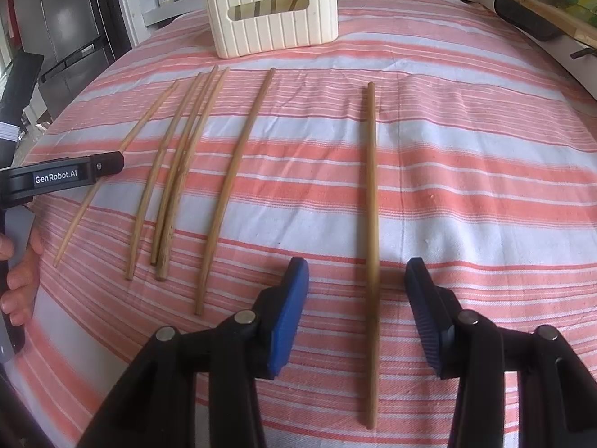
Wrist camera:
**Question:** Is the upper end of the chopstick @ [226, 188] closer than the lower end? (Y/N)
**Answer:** N

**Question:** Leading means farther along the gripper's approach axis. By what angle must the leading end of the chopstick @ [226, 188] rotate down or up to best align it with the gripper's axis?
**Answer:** Turn it 35 degrees down.

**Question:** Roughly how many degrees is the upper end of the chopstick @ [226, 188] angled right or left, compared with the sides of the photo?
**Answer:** 17 degrees right.

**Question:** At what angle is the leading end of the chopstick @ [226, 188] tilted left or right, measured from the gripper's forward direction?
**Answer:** 3 degrees left.

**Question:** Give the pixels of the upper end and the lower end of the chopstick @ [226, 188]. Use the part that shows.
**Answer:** [273, 67] and [197, 314]

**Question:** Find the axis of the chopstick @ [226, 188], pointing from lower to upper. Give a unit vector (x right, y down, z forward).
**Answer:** (0.08, -0.84, 0.54)

